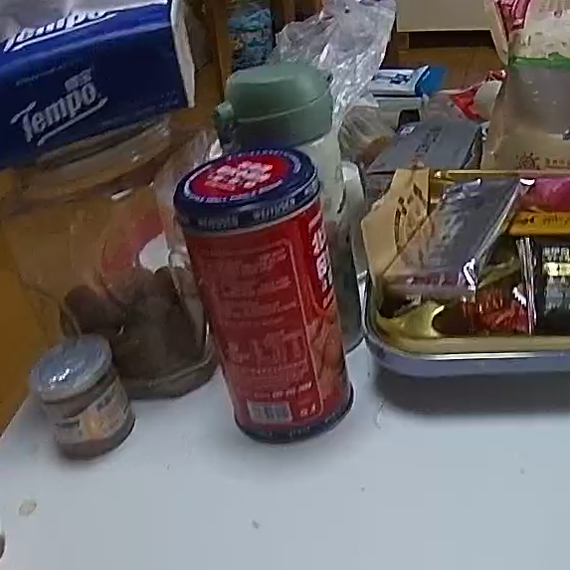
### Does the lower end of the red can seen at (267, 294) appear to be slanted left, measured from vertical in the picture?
no

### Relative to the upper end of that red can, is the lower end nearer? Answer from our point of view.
no

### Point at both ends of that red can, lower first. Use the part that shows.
(296, 438) and (243, 151)

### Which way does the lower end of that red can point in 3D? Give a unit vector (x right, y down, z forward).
[0.16, 0.86, 0.48]

